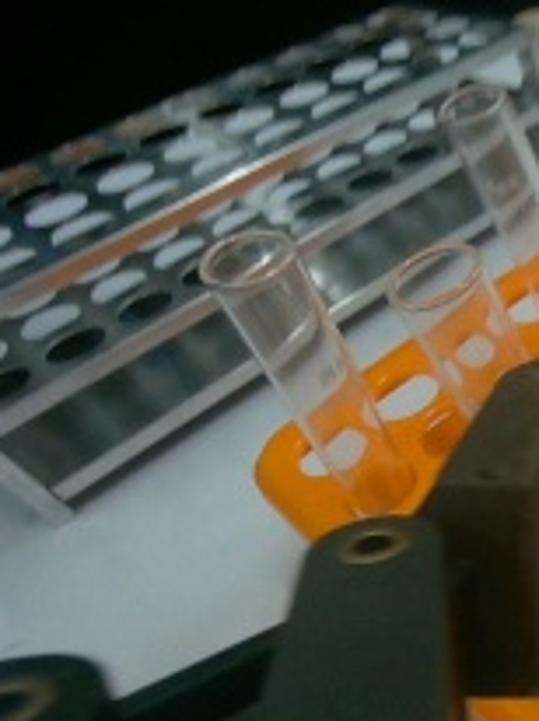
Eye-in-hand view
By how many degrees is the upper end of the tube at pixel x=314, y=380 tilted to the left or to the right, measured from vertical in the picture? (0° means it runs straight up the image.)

Left by 30 degrees.

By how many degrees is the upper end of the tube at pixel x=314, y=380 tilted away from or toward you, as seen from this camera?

Toward by 42 degrees.

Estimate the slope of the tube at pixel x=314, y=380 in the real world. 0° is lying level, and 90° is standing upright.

82 degrees.

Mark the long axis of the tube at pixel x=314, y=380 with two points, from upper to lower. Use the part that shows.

x=230, y=235 and x=390, y=510

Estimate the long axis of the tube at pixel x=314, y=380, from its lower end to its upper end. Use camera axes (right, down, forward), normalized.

x=-0.38, y=-0.69, z=-0.62

